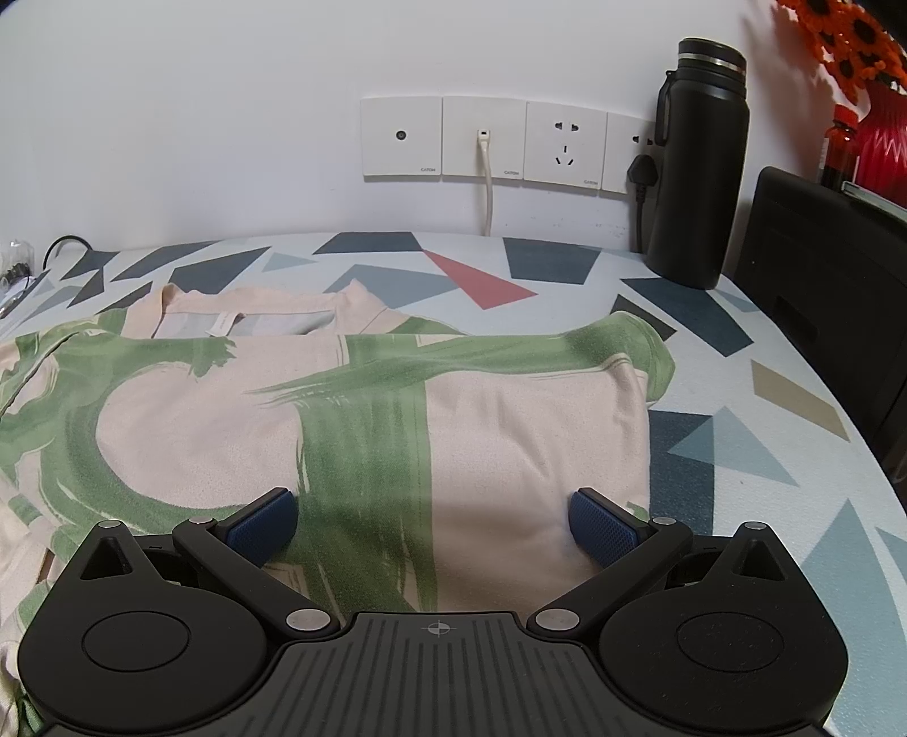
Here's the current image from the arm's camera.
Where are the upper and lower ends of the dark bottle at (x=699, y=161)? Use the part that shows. (x=700, y=38) and (x=682, y=284)
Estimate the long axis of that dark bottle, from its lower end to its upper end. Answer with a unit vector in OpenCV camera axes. (-0.01, -0.85, -0.52)
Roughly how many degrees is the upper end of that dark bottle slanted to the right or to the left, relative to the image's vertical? 4 degrees right
